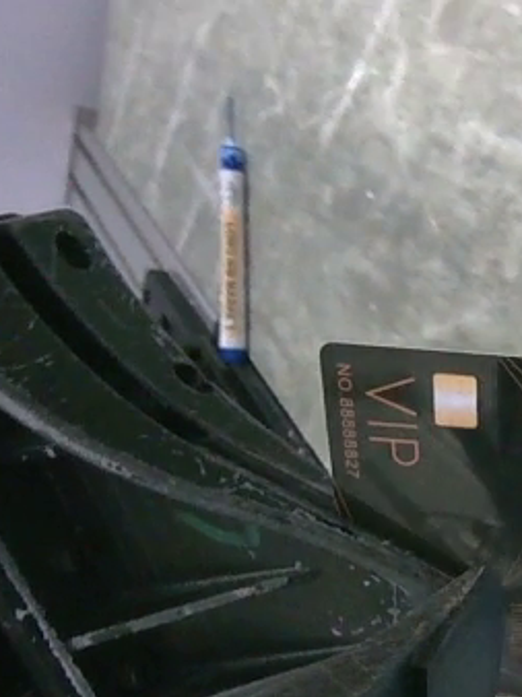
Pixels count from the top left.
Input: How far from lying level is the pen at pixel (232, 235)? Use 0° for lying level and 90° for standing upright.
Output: 0°
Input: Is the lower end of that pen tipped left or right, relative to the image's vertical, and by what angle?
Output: 0°
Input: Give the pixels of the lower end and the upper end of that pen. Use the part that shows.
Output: (233, 363) and (231, 97)
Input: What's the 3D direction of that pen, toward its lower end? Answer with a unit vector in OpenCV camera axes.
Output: x=-0.03, y=1.00, z=-0.03
